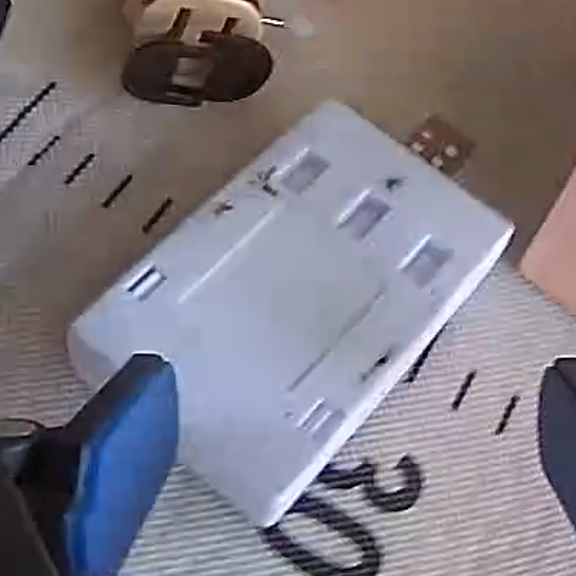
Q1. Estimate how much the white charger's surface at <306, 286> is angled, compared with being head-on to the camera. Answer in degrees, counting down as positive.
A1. -28

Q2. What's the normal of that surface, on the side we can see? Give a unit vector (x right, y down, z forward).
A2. (0.07, -0.47, -0.88)

